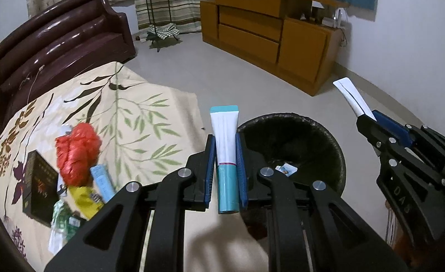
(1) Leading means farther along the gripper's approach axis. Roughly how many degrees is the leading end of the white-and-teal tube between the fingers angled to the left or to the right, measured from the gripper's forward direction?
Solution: to the left by 1 deg
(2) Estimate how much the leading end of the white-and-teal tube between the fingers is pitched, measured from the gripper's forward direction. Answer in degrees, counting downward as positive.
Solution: -26
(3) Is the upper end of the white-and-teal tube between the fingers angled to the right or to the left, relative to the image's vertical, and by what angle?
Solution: to the left by 2 deg
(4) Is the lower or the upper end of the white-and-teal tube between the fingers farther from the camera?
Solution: the upper end
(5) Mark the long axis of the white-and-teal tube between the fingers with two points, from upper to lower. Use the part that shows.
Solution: column 224, row 105 and column 228, row 213
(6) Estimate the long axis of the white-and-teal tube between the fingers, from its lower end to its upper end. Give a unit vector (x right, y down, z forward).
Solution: x=-0.02, y=-0.81, z=0.58
